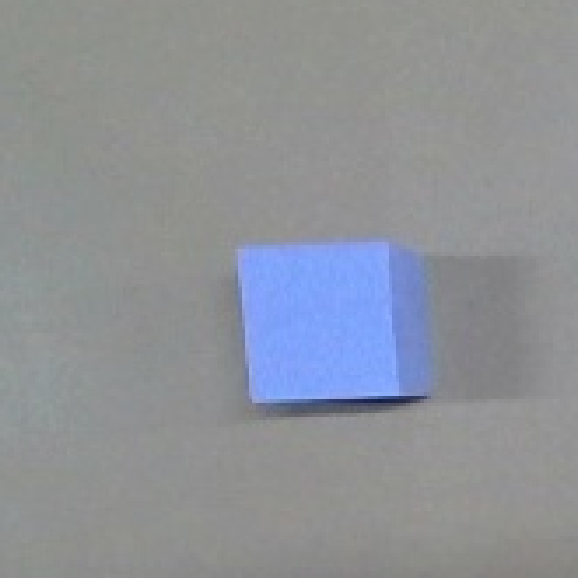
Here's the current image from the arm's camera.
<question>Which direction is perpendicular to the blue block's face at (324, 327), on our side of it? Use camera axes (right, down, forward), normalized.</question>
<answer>[-0.31, -0.03, -0.95]</answer>
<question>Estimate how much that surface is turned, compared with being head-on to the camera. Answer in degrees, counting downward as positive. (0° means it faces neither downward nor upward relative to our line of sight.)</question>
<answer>0</answer>
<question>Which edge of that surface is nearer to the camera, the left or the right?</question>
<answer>the right edge</answer>
